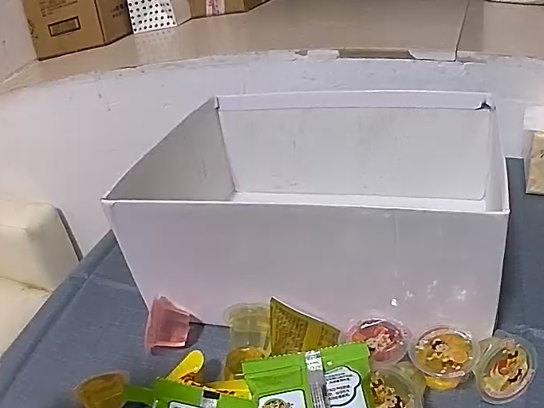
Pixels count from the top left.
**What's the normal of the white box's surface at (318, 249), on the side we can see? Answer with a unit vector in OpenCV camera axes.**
[-0.31, 0.55, -0.77]

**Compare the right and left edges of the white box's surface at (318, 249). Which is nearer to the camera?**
right

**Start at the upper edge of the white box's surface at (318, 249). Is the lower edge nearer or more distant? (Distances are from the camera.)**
more distant

